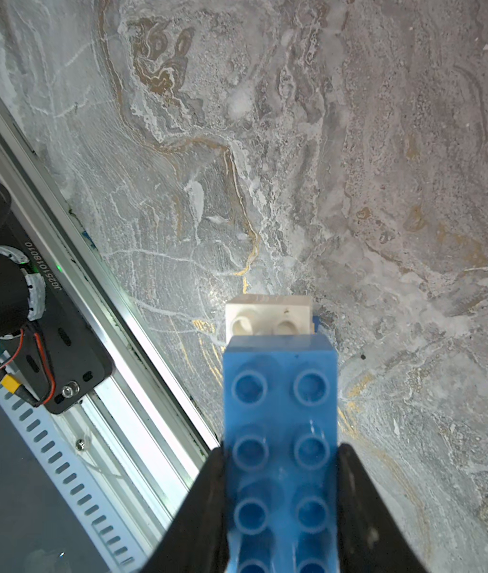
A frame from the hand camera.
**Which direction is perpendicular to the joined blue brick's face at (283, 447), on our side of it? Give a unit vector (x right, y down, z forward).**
(-0.14, -0.05, -0.99)

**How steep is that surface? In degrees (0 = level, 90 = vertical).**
14°

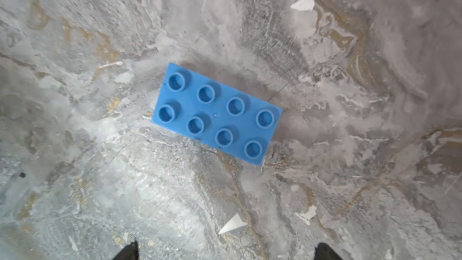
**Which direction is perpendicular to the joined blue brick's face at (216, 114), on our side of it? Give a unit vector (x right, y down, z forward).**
(-0.02, 0.14, -0.99)

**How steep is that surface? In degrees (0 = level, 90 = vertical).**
1°

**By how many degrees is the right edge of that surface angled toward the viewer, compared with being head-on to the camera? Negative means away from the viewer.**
5

